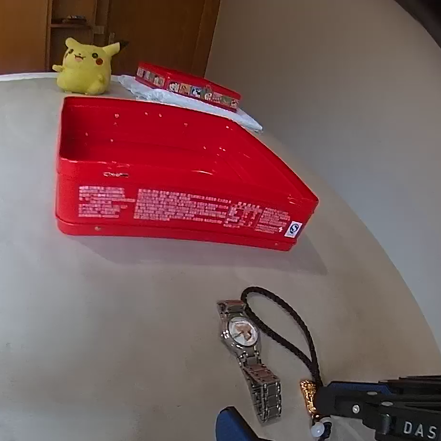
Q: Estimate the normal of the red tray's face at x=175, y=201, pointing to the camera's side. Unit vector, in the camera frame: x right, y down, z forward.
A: [0.36, 0.59, -0.73]
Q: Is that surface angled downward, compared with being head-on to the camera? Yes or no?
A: Yes
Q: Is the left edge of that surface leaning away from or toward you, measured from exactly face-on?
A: Toward
